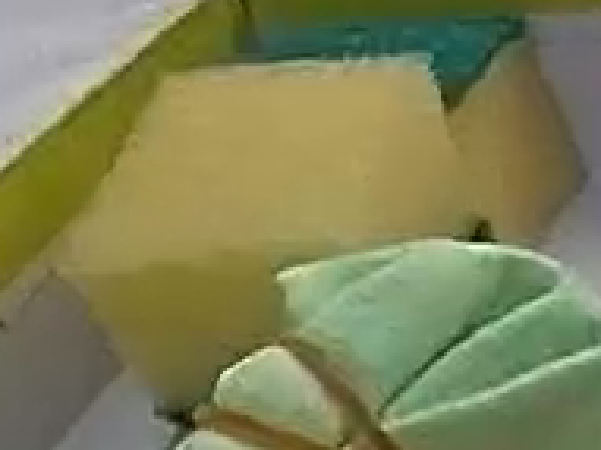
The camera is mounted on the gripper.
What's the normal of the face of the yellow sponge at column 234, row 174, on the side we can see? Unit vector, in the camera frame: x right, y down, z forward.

x=-0.38, y=-0.63, z=-0.67

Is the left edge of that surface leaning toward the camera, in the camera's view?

No.

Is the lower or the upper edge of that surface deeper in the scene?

Upper.

